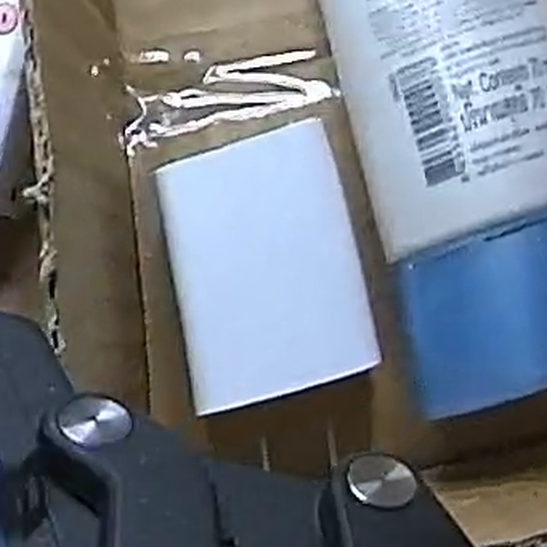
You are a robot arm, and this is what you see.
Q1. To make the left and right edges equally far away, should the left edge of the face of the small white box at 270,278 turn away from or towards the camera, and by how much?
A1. turn it away from the camera by 3 deg

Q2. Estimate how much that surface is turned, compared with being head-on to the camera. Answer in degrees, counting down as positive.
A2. -5

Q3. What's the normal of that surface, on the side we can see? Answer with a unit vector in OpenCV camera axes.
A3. (0.05, -0.09, -1.00)

